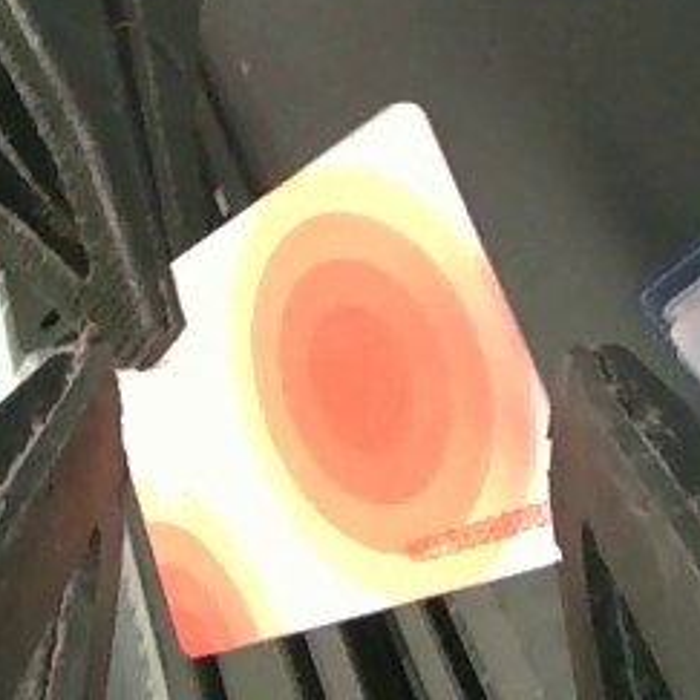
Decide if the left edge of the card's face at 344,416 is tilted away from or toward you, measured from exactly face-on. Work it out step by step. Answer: Normal (right, down, forward): [-0.70, 0.17, -0.69]
Result: away
